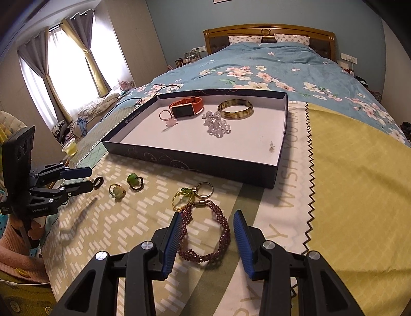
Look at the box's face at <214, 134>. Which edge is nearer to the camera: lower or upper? lower
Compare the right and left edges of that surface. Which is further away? left
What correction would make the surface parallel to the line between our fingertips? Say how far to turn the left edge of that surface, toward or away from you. turn it 13 degrees toward me
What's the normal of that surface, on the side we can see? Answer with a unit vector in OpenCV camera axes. [-0.22, -0.71, -0.67]
